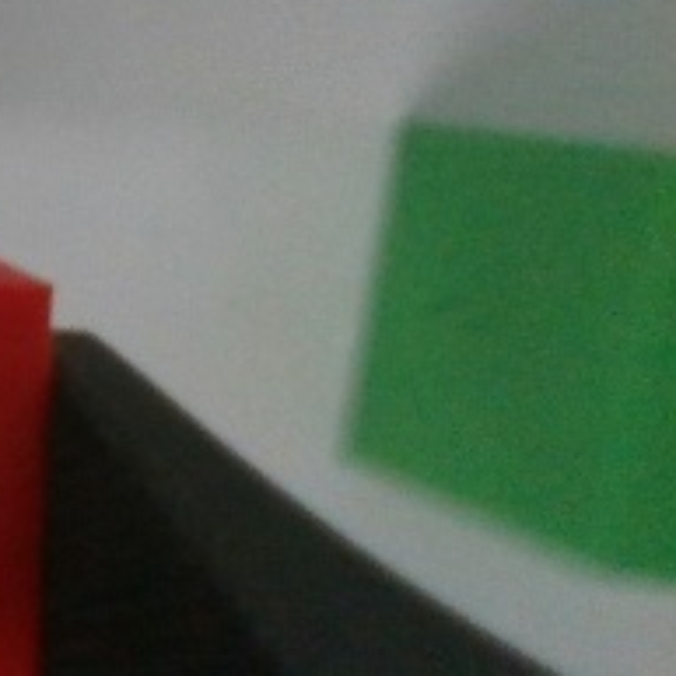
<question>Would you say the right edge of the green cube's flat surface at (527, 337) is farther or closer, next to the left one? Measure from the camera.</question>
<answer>closer</answer>
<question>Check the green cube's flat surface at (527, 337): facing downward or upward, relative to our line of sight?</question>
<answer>upward</answer>
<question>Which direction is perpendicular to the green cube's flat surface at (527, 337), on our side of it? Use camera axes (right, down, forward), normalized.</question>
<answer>[-0.83, -0.15, -0.54]</answer>
